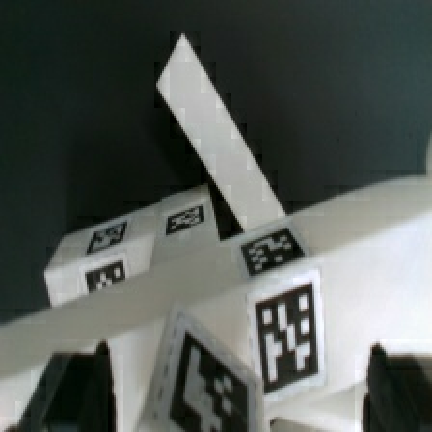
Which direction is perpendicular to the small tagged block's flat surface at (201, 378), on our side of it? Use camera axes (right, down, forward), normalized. x=0.44, y=-0.81, z=-0.38
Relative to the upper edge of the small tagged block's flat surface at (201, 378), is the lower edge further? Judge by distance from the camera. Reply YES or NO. NO
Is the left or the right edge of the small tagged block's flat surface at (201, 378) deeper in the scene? the right edge
